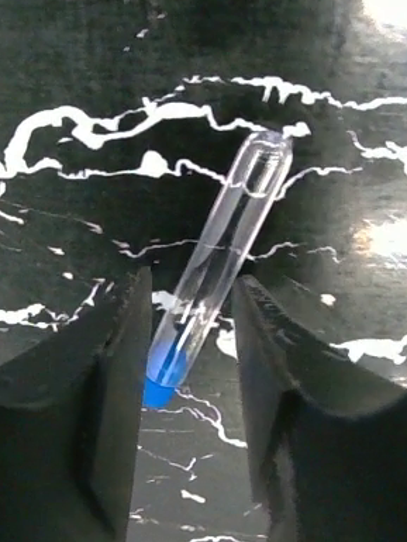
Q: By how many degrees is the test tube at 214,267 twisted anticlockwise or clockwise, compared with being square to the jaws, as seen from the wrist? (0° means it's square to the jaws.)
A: 24° clockwise
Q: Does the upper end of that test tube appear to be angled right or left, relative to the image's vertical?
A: right
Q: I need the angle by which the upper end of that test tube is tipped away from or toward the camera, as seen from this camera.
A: 25° toward
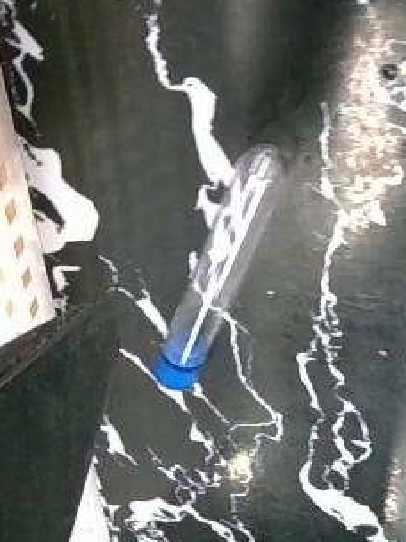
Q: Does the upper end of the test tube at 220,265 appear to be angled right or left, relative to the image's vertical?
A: right
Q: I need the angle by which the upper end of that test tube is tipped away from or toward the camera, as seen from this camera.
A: 40° toward
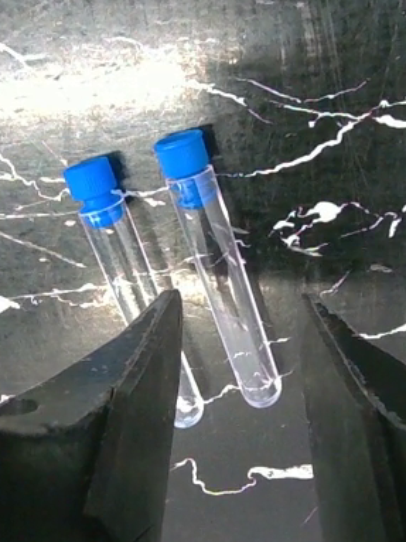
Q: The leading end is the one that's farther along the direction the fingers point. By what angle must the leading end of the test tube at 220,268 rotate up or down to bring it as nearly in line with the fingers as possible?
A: turn it 68° down
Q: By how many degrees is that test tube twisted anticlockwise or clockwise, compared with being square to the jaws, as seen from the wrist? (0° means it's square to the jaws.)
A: 15° anticlockwise
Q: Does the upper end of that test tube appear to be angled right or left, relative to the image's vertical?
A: left
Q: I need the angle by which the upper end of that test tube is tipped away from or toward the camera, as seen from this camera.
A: 32° toward
